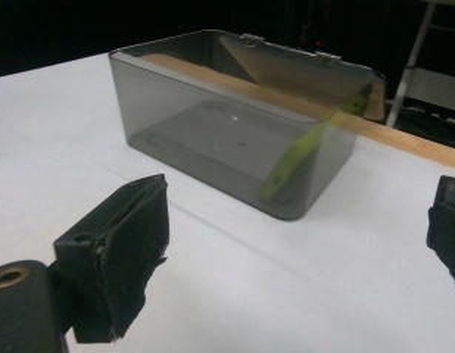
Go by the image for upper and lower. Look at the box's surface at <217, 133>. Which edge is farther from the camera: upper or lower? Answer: The lower edge
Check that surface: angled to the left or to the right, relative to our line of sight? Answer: To the left
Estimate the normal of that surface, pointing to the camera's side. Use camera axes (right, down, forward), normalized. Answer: x=-0.59, y=0.47, z=-0.66
